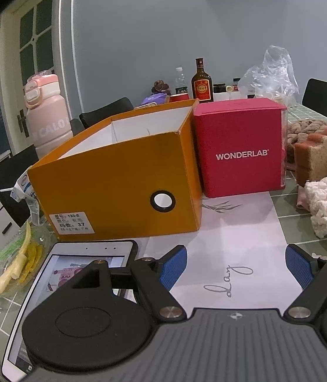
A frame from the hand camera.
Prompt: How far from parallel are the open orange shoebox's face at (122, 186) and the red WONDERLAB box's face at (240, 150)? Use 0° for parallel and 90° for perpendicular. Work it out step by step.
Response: Normal (right, down, forward): (-0.16, 0.50, -0.85)
Other normal: (-0.16, 0.51, -0.85)
Result: 0°.

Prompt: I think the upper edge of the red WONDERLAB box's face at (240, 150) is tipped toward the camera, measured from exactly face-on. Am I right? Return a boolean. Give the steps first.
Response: Normal (right, down, forward): (-0.16, 0.51, -0.85)
Result: True

